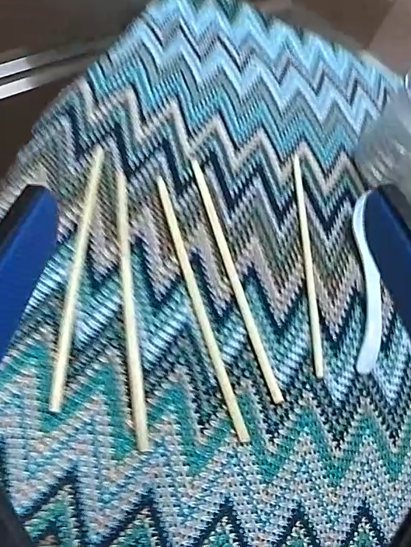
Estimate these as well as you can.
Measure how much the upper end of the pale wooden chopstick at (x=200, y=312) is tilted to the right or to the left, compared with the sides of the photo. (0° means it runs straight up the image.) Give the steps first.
Ends: upper (x=158, y=177); lower (x=246, y=443)
Result: left by 18 degrees
